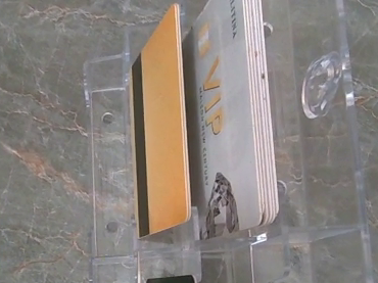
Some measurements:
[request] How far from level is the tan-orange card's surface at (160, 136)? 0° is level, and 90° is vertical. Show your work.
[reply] Normal (right, down, forward): [-0.88, -0.11, -0.46]
Up: [-0.01, -0.34, -0.94]
Result: 61°
